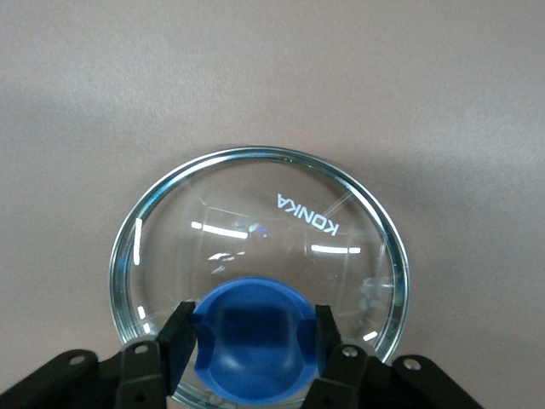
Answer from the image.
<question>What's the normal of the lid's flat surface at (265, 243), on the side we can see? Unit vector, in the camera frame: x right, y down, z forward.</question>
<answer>(-0.03, 0.16, -0.99)</answer>
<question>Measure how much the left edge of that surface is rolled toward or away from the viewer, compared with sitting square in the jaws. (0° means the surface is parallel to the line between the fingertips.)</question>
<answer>away by 1°</answer>
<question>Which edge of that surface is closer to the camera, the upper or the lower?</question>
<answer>upper</answer>
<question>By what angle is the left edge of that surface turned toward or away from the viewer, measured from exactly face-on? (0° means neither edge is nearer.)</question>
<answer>away by 3°</answer>
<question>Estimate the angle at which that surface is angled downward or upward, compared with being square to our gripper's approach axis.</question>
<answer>down by 5°</answer>
